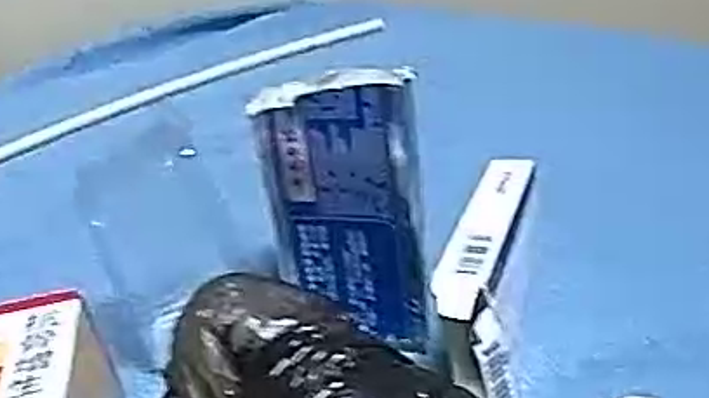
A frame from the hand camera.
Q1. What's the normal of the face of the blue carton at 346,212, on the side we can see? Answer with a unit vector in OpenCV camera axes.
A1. x=-0.49, y=0.33, z=-0.81

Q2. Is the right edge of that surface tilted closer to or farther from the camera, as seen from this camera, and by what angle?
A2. closer by 32°

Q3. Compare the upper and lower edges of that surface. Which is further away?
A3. lower

